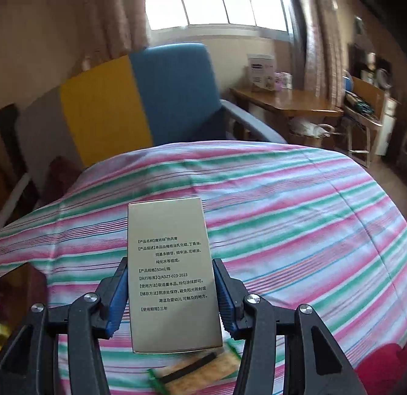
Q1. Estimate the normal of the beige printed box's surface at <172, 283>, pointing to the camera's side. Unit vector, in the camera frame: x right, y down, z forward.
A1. x=0.09, y=-0.56, z=-0.82

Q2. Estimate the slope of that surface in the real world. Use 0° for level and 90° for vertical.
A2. 15 degrees.

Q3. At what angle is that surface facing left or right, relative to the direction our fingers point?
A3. 5 degrees left.

